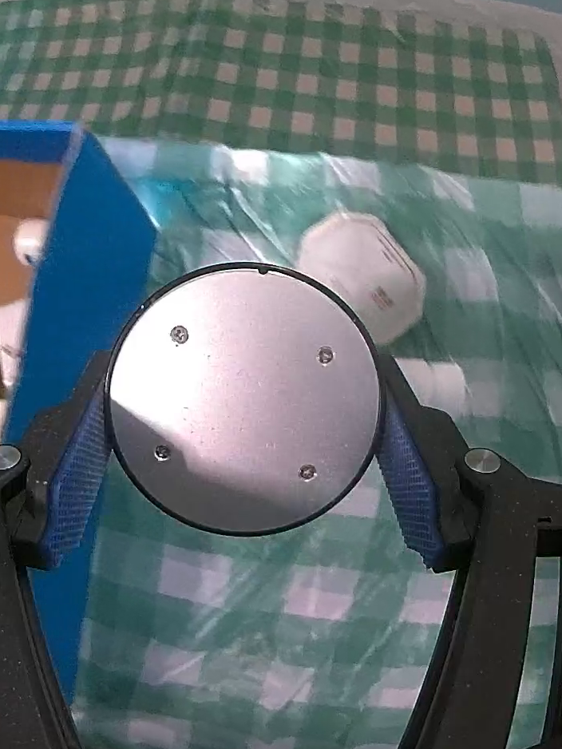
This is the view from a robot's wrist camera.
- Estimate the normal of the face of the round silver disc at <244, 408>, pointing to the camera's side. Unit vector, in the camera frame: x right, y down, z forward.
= (0.05, 0.05, -1.00)
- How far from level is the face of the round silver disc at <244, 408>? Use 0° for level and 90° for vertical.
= 9°.
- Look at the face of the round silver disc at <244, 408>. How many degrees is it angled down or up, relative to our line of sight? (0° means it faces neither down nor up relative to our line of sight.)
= 7° down.
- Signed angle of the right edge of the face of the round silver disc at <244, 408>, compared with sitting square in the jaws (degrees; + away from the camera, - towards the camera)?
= -1
